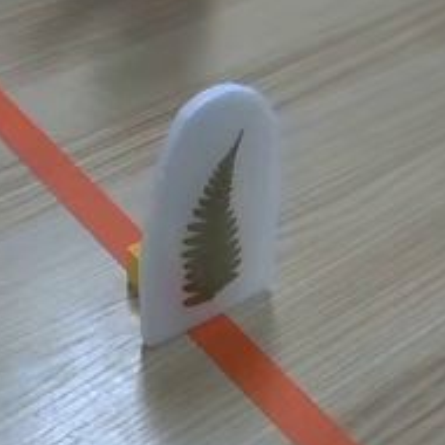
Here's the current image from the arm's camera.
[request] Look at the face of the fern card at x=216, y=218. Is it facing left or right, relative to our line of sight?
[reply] right
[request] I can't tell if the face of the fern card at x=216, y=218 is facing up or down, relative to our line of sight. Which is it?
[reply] down
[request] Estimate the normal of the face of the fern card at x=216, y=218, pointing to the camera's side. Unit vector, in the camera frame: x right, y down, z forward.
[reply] x=0.59, y=0.55, z=-0.59
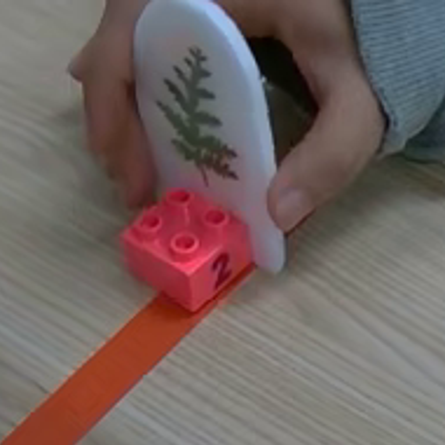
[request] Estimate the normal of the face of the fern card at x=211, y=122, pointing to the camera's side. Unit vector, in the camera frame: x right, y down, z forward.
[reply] x=-0.56, y=0.60, z=-0.57
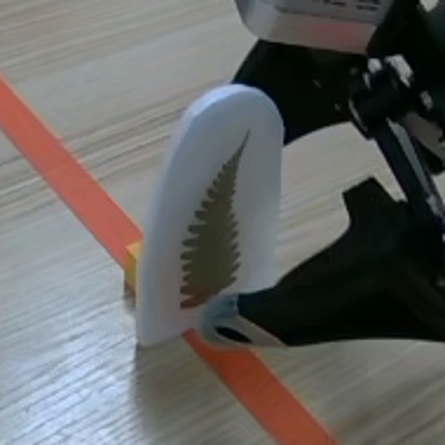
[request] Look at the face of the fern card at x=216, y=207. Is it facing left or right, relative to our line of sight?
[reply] right
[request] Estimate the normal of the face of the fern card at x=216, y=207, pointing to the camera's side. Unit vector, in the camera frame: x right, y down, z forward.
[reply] x=0.42, y=0.63, z=-0.65
